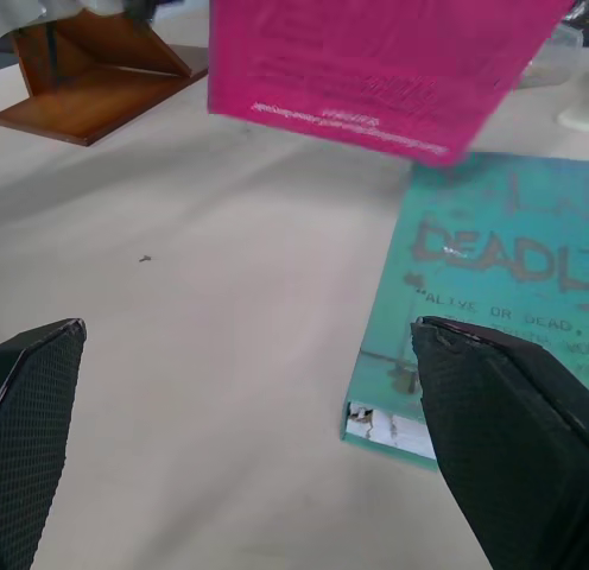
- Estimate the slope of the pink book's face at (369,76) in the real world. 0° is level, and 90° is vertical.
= 78 degrees
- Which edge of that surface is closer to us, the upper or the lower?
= The upper edge
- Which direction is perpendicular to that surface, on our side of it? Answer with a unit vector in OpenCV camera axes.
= [-0.17, 0.81, -0.56]
